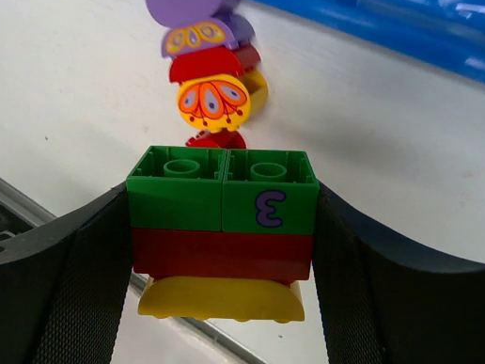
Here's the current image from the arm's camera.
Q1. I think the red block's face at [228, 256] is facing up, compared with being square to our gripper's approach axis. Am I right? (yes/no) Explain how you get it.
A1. Normal (right, down, forward): x=-0.03, y=0.44, z=-0.90
Fingers: x=0.00, y=-0.84, z=0.55
Result: yes

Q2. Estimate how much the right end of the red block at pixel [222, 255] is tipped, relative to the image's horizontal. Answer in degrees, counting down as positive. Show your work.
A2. Ends: right [313, 258]; left [130, 252]
Result: 2

